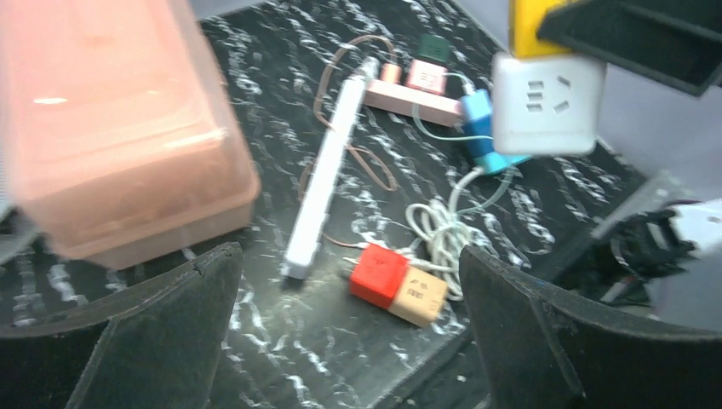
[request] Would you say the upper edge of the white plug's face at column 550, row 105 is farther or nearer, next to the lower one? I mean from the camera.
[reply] Nearer
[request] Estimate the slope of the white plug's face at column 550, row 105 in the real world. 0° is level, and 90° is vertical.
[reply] 59°
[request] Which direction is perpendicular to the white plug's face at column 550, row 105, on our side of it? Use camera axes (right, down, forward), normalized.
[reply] (-0.24, 0.44, -0.86)
